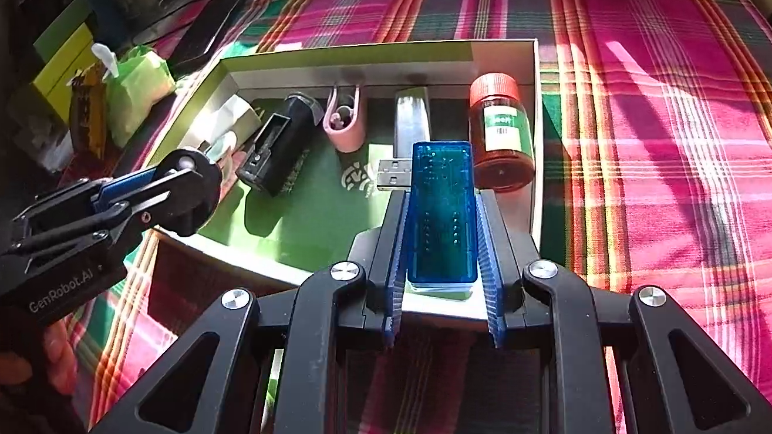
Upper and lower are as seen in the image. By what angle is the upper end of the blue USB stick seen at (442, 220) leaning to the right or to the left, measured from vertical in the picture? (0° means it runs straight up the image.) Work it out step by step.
Ends: upper (443, 141); lower (441, 299)
Result: right by 1°
